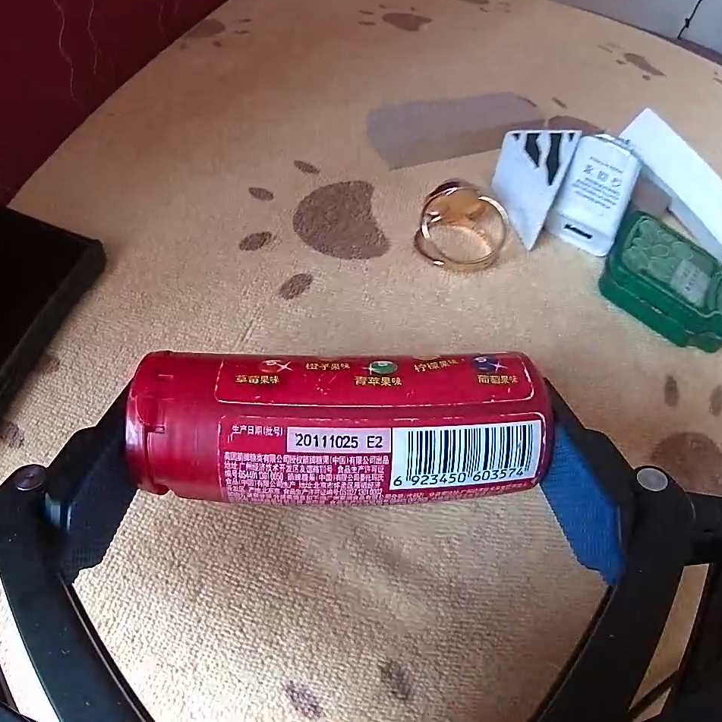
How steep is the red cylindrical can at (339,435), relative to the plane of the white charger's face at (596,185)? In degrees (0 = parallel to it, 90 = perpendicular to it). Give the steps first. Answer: Ends: right (552,419); left (125,426)
Axis, left to right (right, down, forward): (1.00, -0.02, 0.08)
Other normal: (-0.20, -0.19, -0.96)
Result: 16 degrees
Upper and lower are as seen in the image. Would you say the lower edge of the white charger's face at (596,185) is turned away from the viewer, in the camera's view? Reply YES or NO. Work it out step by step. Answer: Normal (right, down, forward): (-0.20, -0.19, -0.96)
Result: NO
